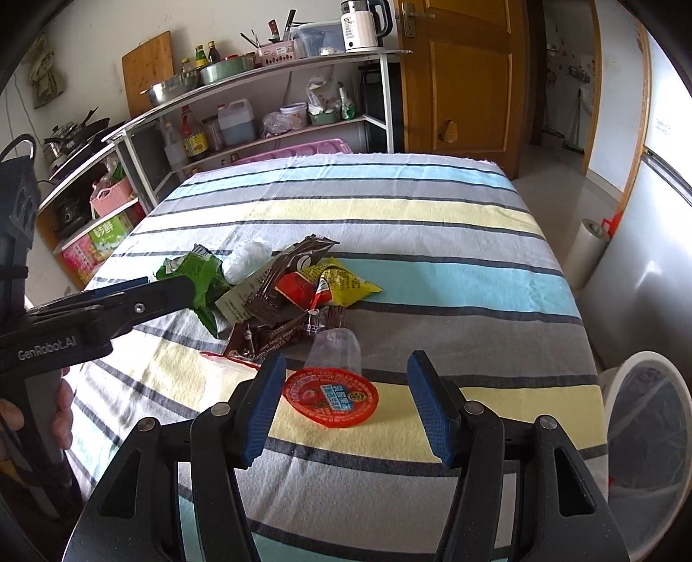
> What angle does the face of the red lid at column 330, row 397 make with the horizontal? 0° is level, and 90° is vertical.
69 degrees.
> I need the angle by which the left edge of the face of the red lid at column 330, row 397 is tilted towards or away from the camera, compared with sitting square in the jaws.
3 degrees towards the camera.
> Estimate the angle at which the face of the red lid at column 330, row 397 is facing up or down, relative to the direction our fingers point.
11 degrees down.
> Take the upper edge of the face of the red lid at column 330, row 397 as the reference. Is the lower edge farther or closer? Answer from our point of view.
Farther.
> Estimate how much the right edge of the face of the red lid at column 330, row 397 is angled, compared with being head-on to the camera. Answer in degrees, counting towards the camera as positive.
0
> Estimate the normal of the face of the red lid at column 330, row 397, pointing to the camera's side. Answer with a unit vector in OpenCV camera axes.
[0.05, 0.41, -0.91]
